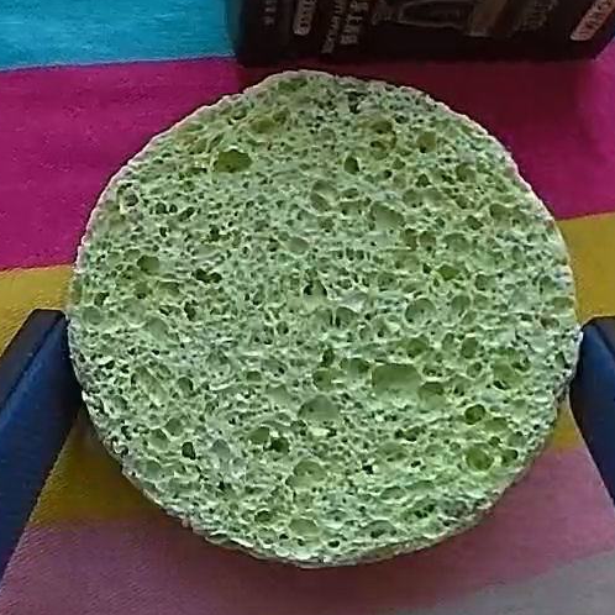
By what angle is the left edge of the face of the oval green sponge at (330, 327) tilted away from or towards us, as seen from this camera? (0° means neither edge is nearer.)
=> towards by 3 degrees
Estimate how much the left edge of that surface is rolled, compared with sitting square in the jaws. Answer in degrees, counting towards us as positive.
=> 2
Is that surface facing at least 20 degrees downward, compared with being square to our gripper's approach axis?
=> no
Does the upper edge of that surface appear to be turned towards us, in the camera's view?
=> no
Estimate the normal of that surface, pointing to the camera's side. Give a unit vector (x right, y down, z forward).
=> x=0.03, y=-0.24, z=-0.97
